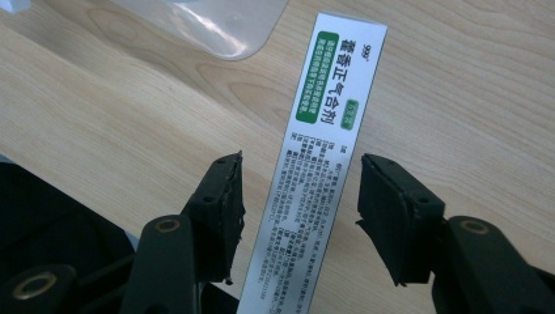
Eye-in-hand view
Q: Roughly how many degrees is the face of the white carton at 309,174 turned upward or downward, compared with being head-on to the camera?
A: downward by 4°
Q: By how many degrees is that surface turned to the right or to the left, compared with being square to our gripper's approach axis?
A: to the left by 8°
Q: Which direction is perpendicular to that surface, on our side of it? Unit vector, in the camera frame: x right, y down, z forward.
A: x=-0.12, y=0.01, z=-0.99
